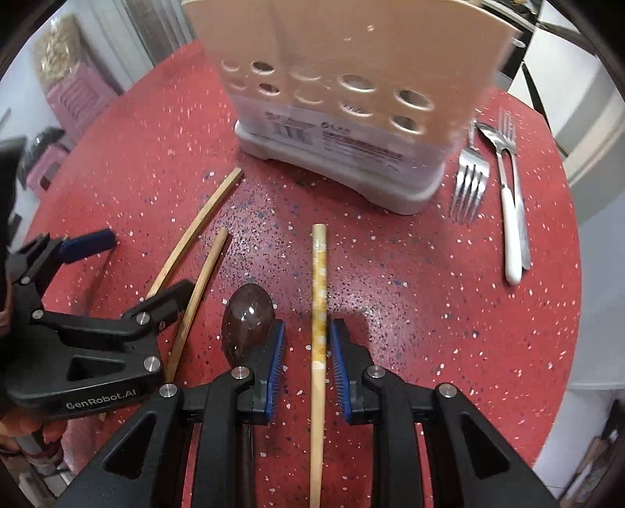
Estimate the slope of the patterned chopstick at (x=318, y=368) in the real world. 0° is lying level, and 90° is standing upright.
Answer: 0 degrees
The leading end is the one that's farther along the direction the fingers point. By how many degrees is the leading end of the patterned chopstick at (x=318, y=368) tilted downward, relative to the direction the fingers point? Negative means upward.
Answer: -57
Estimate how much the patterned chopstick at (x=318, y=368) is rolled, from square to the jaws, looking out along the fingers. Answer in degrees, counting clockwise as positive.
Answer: 1
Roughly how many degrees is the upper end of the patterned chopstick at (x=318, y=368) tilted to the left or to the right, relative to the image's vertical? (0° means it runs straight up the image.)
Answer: 1 degree right
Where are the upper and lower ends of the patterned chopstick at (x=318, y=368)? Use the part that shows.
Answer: (x=319, y=224) and (x=314, y=507)
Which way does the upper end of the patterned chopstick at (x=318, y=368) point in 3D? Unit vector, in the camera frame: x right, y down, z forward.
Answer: (0.01, -0.93, 0.36)
